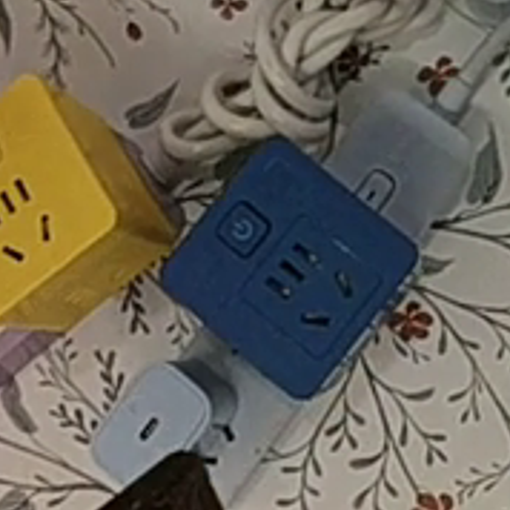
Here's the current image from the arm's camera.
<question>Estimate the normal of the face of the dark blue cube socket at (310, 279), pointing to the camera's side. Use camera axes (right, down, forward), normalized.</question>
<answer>x=-0.18, y=-0.07, z=-0.98</answer>
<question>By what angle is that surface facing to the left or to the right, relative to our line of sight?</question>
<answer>7° to the left.</answer>
